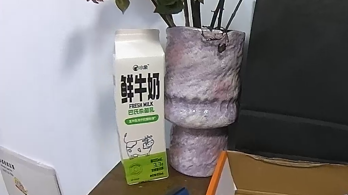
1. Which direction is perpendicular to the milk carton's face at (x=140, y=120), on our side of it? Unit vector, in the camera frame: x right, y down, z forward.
[0.29, 0.24, -0.93]
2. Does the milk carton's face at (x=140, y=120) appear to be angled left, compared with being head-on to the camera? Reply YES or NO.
NO
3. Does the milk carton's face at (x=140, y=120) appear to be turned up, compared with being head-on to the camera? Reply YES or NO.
NO
